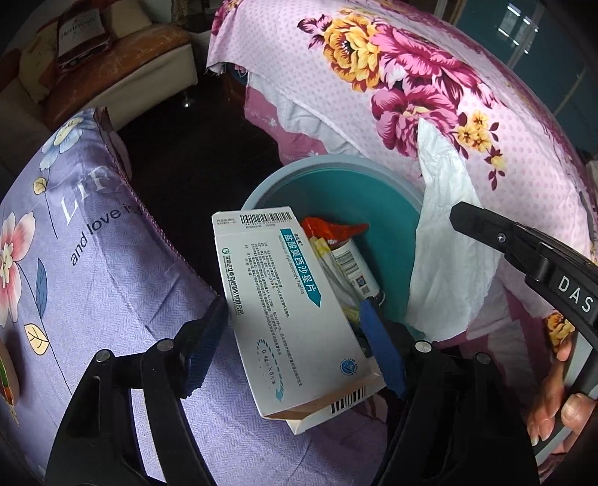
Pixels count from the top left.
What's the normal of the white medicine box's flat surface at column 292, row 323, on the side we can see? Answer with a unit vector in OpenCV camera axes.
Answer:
[0.22, -0.60, -0.77]
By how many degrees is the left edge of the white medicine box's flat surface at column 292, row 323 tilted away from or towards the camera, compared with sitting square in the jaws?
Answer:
Towards by 11 deg.
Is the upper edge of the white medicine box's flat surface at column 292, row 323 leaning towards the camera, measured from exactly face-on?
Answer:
No.
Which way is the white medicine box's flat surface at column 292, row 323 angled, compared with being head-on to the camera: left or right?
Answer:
Right.
